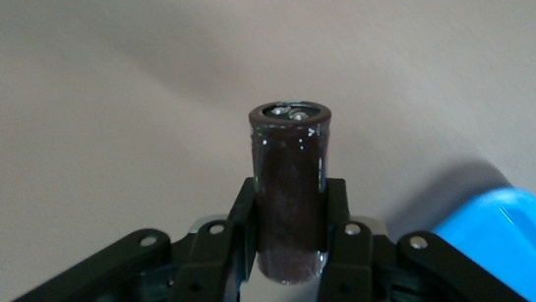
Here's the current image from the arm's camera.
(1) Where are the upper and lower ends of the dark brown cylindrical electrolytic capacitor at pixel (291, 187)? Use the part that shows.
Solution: (291, 101) and (292, 283)
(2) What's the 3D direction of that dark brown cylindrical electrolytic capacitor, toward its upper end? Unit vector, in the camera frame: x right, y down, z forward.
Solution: x=-0.03, y=-0.93, z=-0.37
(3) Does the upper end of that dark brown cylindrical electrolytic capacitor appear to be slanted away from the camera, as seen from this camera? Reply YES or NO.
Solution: NO
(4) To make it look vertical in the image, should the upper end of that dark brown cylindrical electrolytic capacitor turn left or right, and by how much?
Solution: 0 degrees.
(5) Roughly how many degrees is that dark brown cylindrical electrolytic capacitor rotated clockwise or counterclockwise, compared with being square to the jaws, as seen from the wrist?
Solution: 1 degree clockwise.
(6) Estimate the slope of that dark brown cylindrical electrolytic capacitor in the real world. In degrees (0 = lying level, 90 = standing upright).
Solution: 3 degrees.
